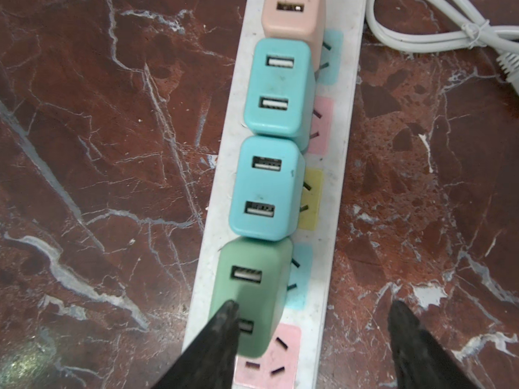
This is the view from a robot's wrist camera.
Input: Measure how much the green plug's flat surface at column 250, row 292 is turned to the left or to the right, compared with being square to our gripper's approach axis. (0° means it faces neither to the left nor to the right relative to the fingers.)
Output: 2° left.
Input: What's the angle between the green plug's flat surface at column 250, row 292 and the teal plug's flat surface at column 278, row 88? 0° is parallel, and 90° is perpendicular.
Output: 2°.
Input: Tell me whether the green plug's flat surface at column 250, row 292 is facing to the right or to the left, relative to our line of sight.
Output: Left.
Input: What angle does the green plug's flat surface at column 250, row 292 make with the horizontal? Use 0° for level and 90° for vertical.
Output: 1°.
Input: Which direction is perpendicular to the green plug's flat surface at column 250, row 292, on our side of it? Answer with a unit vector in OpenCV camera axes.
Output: (-0.22, -0.04, -0.97)
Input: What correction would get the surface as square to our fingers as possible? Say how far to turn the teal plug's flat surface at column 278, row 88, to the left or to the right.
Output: Turn it 5° right.
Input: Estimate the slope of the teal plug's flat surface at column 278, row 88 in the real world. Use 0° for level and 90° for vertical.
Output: 1°.
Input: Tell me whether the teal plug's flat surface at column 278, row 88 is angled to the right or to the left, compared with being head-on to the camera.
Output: Left.
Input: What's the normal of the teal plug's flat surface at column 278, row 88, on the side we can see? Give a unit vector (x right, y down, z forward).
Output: (-0.26, -0.04, -0.97)
